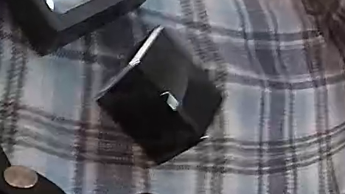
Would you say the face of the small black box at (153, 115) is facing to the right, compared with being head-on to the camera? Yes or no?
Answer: No
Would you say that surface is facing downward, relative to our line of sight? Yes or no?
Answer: Yes
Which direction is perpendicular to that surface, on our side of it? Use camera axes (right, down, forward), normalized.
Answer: [-0.39, 0.62, -0.68]
